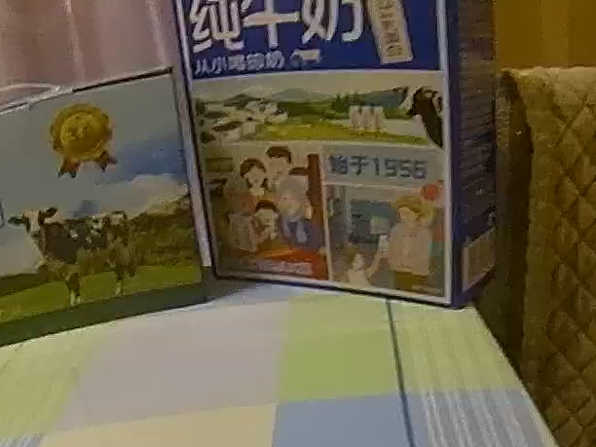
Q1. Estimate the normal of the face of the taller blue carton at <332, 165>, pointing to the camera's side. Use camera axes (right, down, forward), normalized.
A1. x=-0.49, y=0.26, z=-0.83

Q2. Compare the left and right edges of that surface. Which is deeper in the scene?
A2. left

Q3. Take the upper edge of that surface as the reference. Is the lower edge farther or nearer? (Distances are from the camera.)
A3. farther

